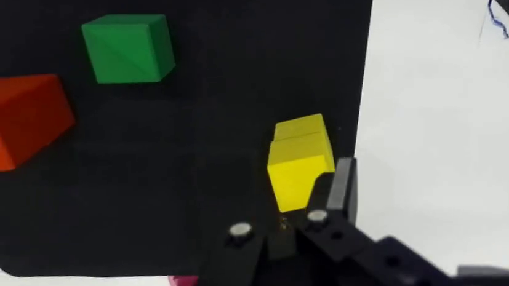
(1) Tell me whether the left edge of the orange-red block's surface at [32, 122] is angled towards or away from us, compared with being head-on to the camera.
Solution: towards
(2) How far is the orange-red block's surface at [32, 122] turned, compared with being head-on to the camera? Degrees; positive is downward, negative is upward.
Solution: -7
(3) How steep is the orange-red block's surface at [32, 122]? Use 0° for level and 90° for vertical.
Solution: 89°
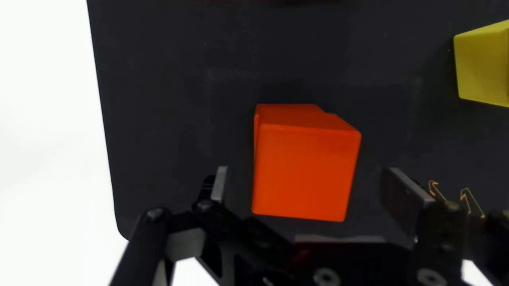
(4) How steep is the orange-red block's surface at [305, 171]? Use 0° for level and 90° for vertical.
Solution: 1°
